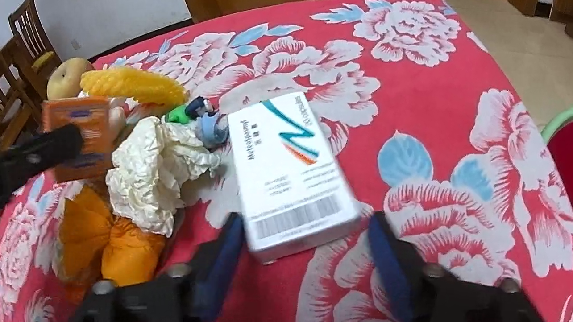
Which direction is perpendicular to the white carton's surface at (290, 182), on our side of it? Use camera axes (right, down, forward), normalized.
x=-0.20, y=-0.56, z=-0.80
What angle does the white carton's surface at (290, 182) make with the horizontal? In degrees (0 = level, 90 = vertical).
1°
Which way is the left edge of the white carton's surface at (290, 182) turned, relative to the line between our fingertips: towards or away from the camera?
away
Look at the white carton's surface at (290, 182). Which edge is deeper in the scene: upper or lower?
upper
